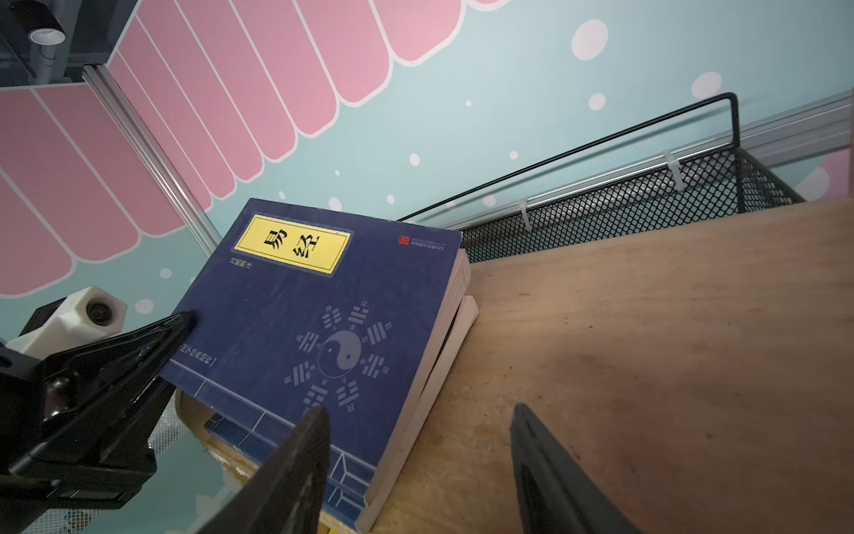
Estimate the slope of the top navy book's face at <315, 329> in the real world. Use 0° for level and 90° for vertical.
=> 37 degrees
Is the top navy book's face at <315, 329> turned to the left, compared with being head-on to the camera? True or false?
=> true
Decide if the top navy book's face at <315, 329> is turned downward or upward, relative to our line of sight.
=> up
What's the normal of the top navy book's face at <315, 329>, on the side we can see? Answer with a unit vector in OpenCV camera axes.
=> x=-0.26, y=-0.45, z=-0.85
